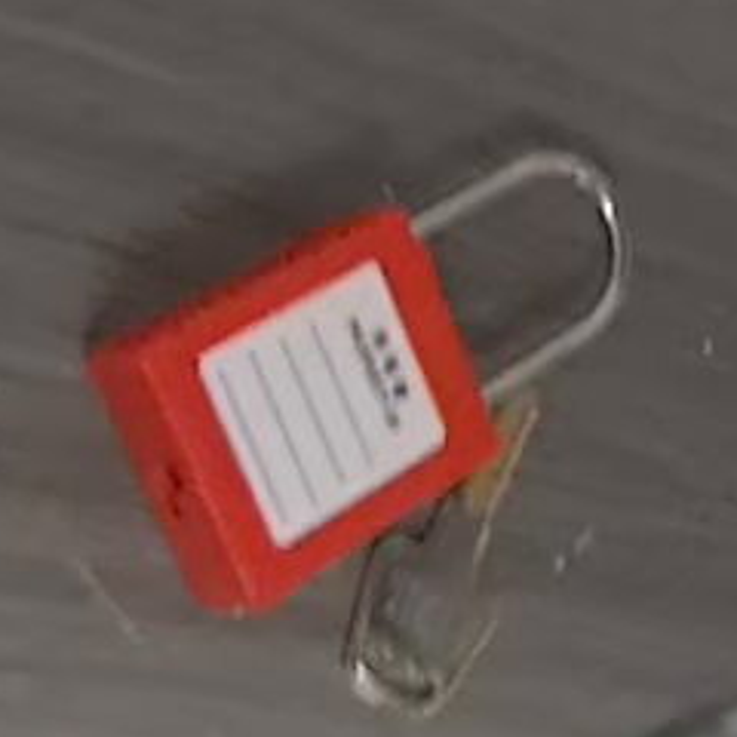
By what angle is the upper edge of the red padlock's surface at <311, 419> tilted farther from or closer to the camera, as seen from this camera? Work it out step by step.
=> Normal (right, down, forward): (0.48, -0.03, -0.88)
Result: 1° farther
